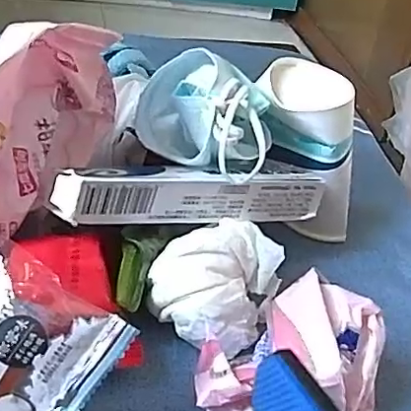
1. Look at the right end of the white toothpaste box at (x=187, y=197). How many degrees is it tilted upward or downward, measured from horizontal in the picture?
1° upward
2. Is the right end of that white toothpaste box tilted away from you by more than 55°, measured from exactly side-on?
no
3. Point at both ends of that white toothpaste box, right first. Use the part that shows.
(x=326, y=194) and (x=48, y=199)
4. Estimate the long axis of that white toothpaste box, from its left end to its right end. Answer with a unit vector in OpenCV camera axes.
[0.86, -0.02, 0.51]
